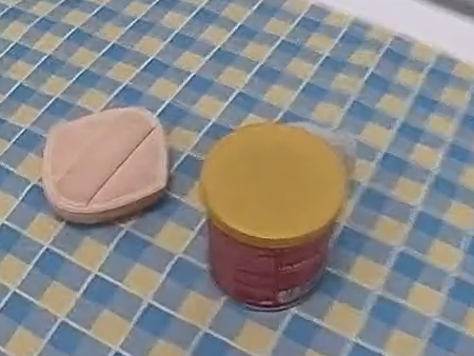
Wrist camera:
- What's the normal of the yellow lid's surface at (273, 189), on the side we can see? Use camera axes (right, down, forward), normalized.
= [-0.01, -0.58, -0.81]
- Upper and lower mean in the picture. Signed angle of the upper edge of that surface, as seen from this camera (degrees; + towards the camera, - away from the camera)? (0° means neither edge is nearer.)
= -35
